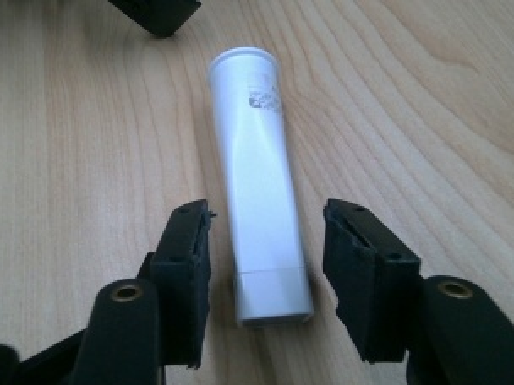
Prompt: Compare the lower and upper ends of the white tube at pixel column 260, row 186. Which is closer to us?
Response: the lower end

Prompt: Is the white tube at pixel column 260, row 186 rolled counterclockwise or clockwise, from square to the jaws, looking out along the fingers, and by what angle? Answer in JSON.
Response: {"direction": "CCW", "degrees": 9}

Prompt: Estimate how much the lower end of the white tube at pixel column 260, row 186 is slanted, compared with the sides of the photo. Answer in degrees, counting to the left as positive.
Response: -9

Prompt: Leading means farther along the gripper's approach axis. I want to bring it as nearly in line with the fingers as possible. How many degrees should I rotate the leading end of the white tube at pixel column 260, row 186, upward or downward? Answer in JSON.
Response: {"turn": "down", "degrees": 47}

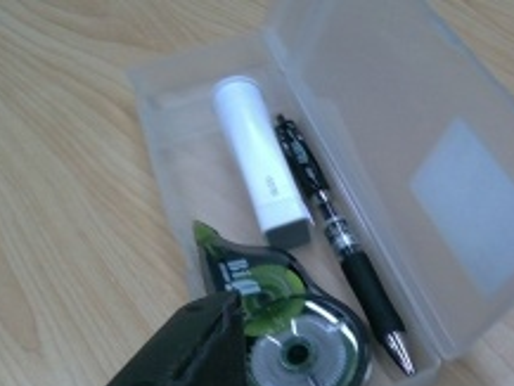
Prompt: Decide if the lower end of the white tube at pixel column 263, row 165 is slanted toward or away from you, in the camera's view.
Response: toward

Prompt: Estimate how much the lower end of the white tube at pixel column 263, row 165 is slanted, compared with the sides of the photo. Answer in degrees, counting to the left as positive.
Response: -22

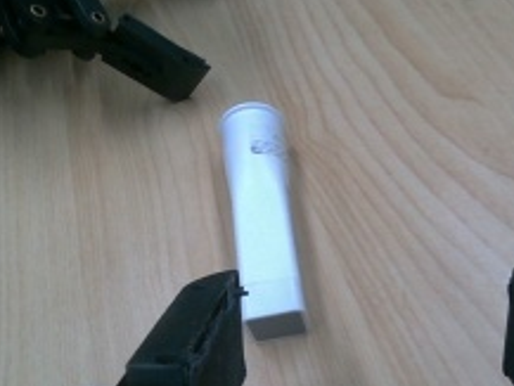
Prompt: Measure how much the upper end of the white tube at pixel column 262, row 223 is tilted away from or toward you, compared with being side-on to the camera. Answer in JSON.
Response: {"direction": "away", "degrees": 38}

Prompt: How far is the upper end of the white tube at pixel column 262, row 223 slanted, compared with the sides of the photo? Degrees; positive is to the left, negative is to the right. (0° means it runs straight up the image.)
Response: 7

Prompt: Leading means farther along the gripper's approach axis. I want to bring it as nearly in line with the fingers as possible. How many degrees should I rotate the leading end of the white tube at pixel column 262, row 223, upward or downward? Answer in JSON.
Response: {"turn": "down", "degrees": 42}

